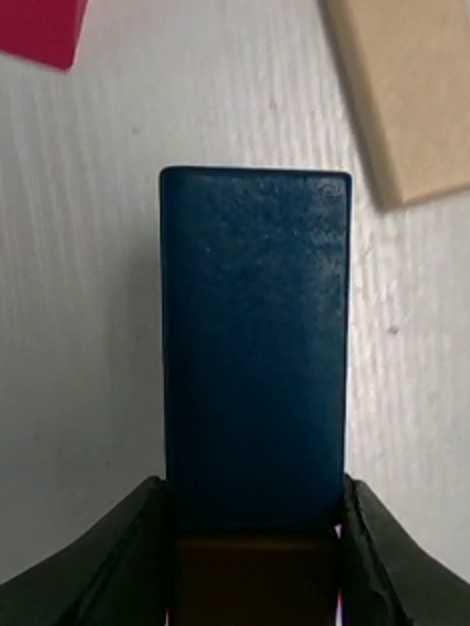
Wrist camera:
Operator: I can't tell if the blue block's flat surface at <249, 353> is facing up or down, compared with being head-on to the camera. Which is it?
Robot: down
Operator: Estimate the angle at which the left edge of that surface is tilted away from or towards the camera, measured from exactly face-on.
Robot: 2 degrees towards the camera
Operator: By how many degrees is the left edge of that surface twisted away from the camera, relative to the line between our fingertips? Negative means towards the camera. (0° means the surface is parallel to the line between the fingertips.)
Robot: -5
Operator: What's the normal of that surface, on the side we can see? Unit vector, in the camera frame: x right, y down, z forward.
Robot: [0.02, 0.13, -0.99]
